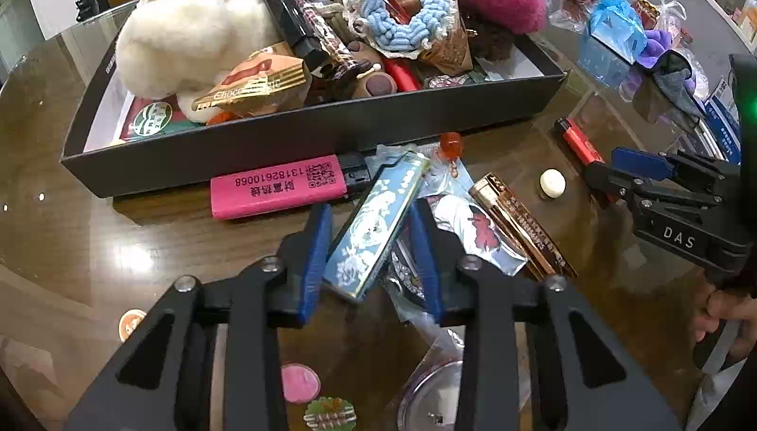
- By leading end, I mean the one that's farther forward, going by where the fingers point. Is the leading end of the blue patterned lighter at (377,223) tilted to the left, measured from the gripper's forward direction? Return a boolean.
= False
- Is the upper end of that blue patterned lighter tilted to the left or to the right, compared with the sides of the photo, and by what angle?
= 28 degrees right
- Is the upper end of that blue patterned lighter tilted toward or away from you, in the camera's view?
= Away
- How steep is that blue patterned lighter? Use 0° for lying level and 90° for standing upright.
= 3 degrees
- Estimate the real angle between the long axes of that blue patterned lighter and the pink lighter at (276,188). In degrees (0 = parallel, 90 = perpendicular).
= 42 degrees
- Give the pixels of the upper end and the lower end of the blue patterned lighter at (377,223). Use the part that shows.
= (415,150) and (337,293)
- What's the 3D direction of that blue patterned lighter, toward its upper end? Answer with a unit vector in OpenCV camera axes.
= (0.44, -0.82, 0.36)
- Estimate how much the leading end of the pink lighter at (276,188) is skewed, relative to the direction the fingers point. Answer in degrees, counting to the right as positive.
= 69
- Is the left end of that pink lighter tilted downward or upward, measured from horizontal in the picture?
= Down
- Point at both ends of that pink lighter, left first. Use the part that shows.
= (209,204) and (343,171)
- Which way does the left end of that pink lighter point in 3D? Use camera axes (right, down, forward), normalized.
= (-0.92, 0.30, -0.27)
